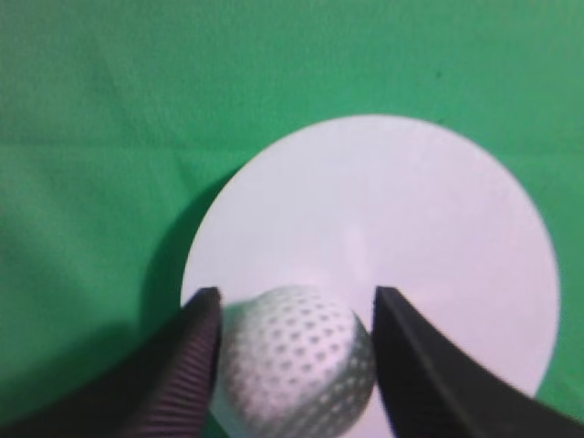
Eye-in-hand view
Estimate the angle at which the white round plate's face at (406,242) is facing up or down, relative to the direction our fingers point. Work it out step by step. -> Normal (right, down, forward): x=-0.04, y=0.04, z=-1.00
Fingers: x=0.01, y=-0.39, z=0.92
Result: 20 deg up.
